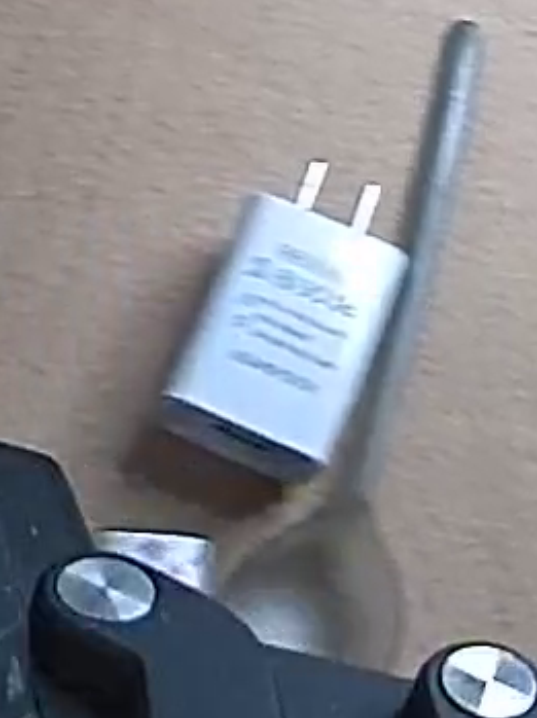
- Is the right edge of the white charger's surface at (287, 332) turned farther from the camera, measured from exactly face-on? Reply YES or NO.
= YES
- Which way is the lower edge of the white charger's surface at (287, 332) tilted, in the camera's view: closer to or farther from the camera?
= closer
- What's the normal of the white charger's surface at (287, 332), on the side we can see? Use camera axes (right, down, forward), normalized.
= [0.21, -0.29, -0.93]
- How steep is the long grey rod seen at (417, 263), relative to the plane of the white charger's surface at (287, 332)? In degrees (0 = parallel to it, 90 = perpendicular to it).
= 2°
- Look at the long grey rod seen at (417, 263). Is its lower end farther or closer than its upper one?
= closer
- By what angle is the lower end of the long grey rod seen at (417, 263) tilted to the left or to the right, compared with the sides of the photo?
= 14° left
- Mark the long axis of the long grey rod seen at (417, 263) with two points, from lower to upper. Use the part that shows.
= (348, 502) and (467, 20)
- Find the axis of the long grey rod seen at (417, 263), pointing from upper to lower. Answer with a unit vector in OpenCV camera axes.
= [-0.28, 0.88, -0.38]
